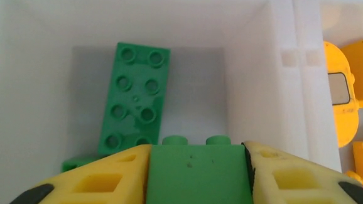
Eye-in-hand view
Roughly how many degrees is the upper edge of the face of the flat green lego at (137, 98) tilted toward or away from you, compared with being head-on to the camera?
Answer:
3° away from me
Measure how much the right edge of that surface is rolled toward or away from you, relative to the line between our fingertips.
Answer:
15° away from me
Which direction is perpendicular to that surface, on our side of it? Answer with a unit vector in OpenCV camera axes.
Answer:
[0.17, -0.03, -0.99]
